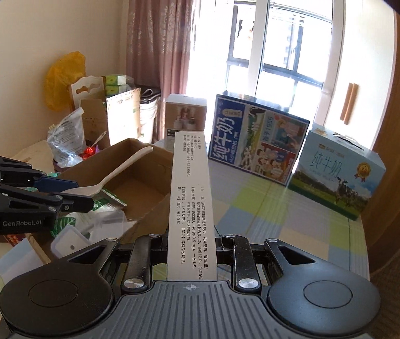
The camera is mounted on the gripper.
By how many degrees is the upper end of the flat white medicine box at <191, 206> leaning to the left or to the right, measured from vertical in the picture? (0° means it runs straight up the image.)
to the left by 1 degree

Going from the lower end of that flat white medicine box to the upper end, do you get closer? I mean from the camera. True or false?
false

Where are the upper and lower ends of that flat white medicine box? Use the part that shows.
<189, 131> and <193, 281>

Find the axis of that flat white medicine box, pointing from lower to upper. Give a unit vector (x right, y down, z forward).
x=-0.05, y=-0.74, z=0.67

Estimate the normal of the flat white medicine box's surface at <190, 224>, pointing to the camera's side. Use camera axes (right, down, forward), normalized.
x=0.03, y=-0.68, z=-0.74

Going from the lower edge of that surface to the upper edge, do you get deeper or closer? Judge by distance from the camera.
deeper

